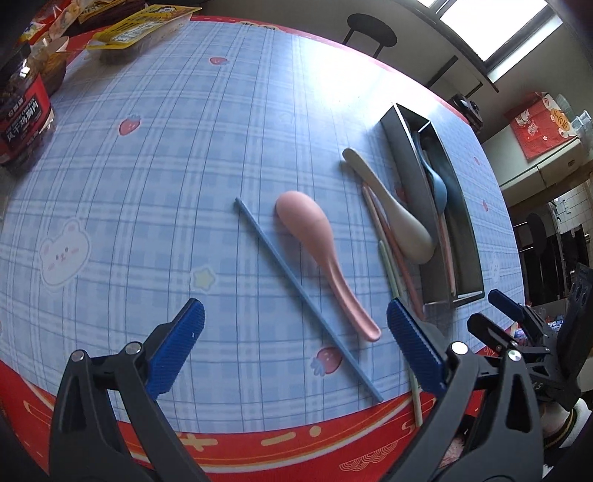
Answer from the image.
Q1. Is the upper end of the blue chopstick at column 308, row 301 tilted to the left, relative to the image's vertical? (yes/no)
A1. yes

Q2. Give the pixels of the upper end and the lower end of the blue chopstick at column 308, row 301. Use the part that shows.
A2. column 237, row 196 and column 382, row 401

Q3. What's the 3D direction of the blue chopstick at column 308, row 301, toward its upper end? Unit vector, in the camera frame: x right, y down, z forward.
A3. (-0.57, -0.82, 0.07)

